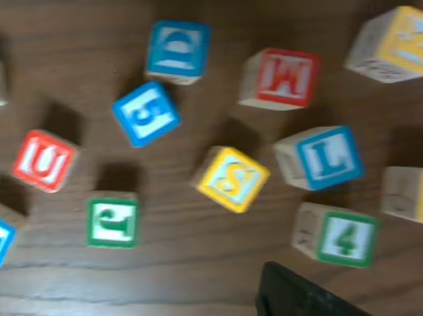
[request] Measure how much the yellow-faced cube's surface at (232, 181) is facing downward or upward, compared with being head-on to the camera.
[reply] downward by 6°
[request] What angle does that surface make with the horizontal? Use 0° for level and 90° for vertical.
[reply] 1°
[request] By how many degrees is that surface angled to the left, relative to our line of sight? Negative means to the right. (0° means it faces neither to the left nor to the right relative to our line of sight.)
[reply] -15
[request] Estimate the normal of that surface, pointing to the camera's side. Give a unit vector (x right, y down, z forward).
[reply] (0.21, 0.04, -0.98)
